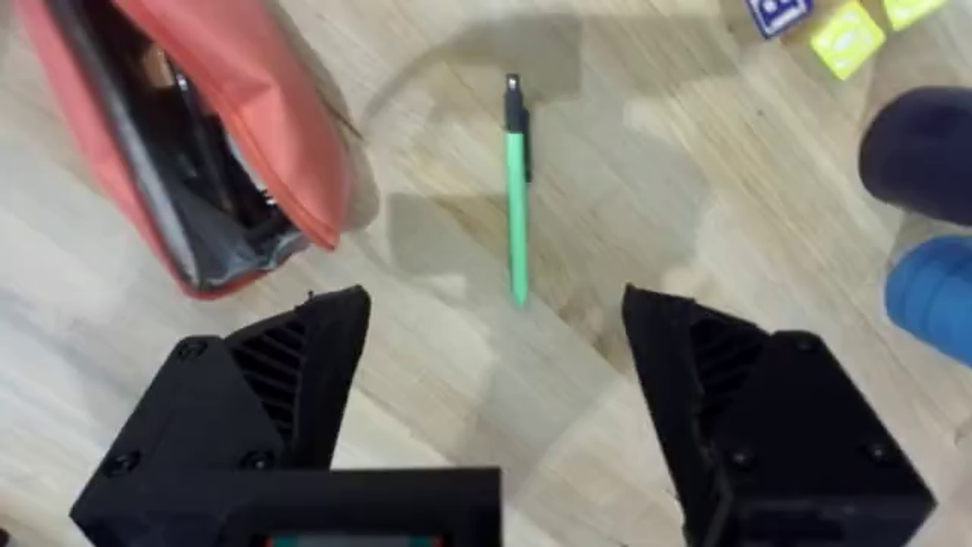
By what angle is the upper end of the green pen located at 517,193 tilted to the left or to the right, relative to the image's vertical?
1° to the left.
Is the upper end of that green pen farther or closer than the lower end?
Closer.
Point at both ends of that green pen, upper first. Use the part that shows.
515,74 and 520,306
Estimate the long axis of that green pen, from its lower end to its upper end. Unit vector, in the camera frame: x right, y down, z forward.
[-0.04, -0.94, -0.35]
